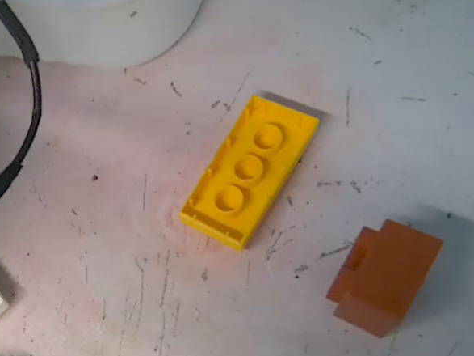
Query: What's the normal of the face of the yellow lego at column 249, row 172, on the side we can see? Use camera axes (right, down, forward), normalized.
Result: [0.02, -0.43, -0.90]
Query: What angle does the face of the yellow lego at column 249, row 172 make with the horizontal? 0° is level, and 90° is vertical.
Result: 1°
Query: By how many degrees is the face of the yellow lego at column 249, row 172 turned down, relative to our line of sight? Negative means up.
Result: -26
